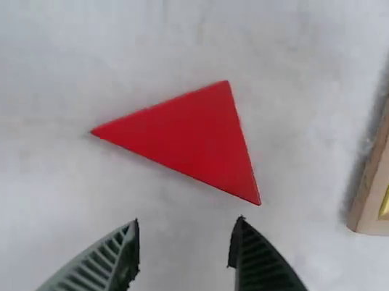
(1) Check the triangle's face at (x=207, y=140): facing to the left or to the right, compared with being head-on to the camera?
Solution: right
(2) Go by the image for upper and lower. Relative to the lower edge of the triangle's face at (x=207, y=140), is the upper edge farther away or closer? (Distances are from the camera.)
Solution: closer
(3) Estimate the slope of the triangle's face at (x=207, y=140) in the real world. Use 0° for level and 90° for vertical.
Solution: 8°
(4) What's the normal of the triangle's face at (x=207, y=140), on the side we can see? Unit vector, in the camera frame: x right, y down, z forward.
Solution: (0.22, 0.16, -0.96)
